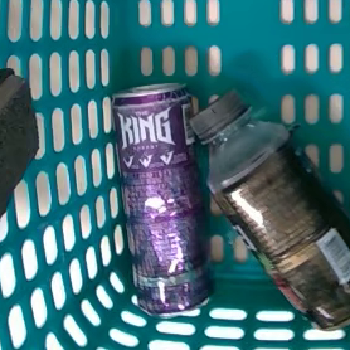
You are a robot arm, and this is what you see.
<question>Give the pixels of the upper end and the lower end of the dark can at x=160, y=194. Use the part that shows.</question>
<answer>x=146, y=87 and x=177, y=313</answer>
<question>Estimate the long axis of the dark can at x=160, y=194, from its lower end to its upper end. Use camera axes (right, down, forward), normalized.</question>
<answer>(-0.15, -0.96, -0.26)</answer>
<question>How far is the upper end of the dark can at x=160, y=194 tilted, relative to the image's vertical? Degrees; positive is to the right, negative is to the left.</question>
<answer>-8</answer>
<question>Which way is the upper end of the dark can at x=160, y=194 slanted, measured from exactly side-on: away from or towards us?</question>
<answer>Towards us.</answer>
